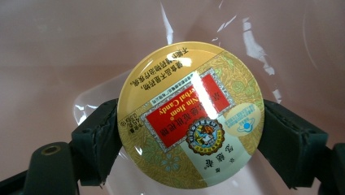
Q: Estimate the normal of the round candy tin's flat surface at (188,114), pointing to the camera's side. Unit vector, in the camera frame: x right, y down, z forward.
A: (0.03, -0.02, -1.00)
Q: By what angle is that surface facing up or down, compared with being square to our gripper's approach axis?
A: 19° up
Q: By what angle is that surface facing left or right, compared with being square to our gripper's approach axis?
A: 2° right
